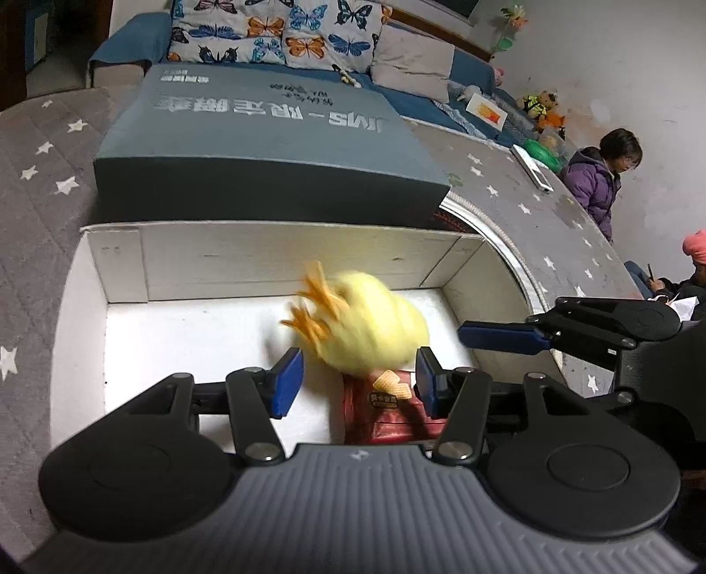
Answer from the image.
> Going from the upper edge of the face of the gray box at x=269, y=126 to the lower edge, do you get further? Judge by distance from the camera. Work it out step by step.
Normal (right, down, forward): [0.34, -0.58, -0.74]
Result: no
